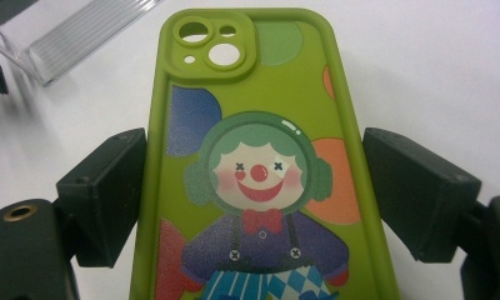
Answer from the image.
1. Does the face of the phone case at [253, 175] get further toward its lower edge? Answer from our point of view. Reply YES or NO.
NO
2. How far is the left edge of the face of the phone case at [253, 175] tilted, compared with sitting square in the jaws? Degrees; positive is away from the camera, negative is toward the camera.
0
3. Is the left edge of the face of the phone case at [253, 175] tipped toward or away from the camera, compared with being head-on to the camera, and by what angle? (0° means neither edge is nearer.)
5° toward the camera.
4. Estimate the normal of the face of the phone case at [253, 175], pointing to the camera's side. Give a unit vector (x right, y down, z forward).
(0.07, -0.41, -0.91)
